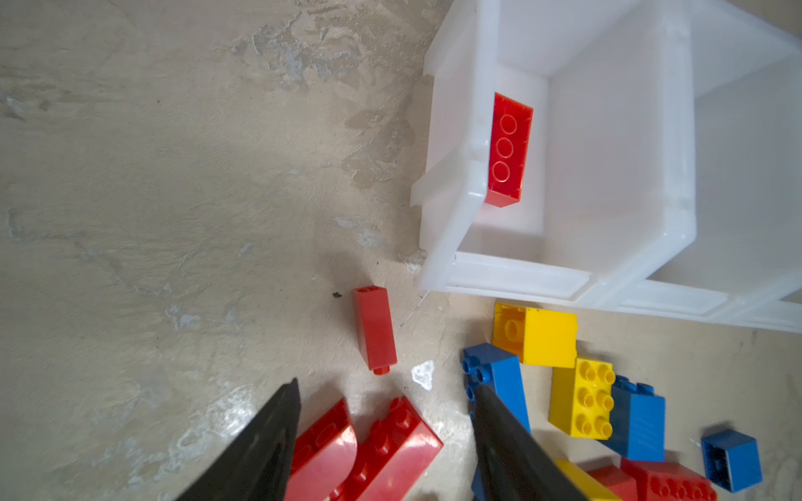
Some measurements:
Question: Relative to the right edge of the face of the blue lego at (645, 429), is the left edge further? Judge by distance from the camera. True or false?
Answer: False.

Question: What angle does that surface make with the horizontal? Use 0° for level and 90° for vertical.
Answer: 1 degree.

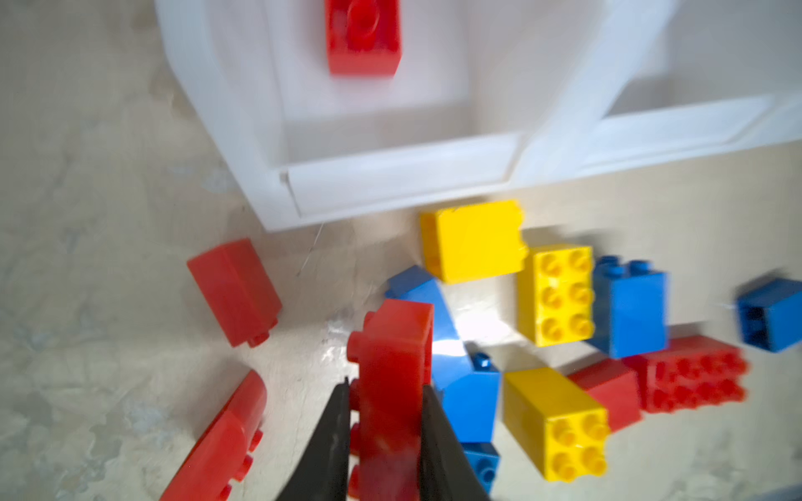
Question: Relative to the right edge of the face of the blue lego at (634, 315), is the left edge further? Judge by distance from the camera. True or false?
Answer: False.

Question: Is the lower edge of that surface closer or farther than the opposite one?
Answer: Farther.

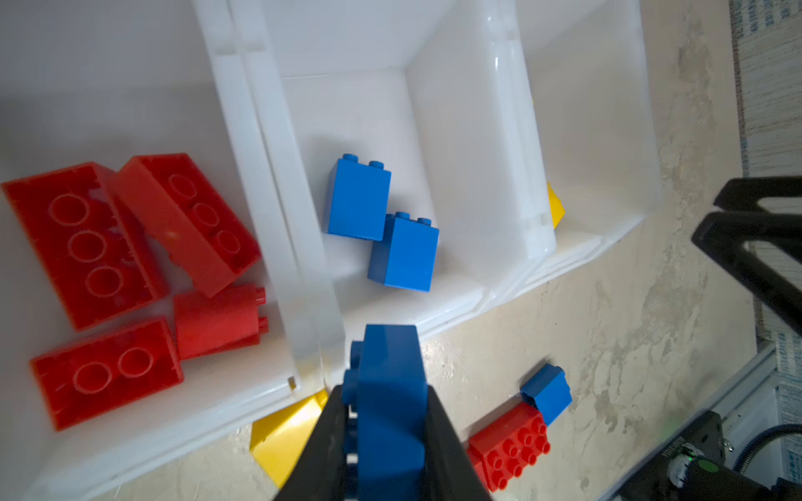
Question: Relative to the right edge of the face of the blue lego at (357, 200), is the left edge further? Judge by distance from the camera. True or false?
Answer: False.

